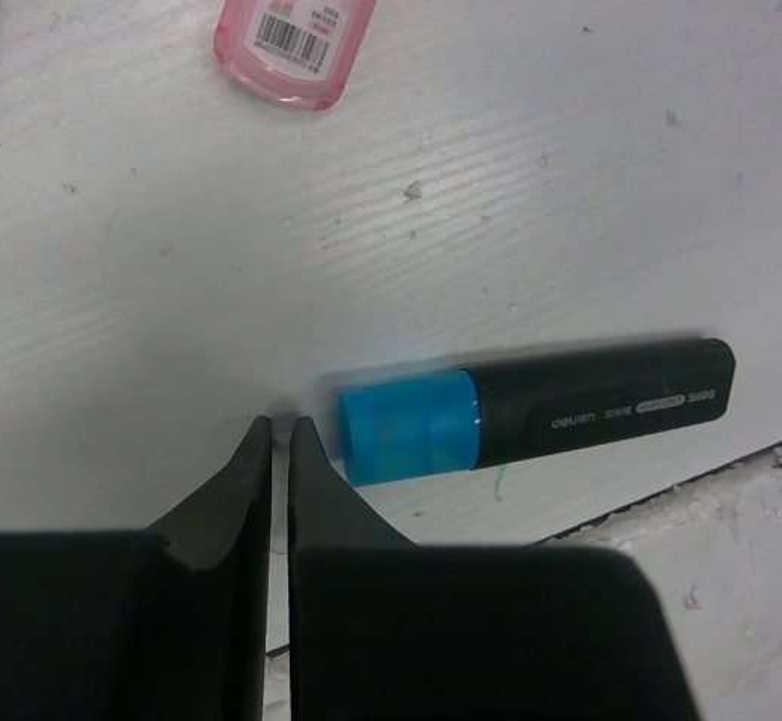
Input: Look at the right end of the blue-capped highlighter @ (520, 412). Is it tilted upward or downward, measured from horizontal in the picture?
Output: up
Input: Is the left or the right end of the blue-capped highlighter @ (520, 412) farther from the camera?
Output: right
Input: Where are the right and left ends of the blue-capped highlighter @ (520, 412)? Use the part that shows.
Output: (737, 372) and (341, 445)
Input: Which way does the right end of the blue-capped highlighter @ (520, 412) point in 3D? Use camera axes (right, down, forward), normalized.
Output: [0.96, -0.16, 0.25]
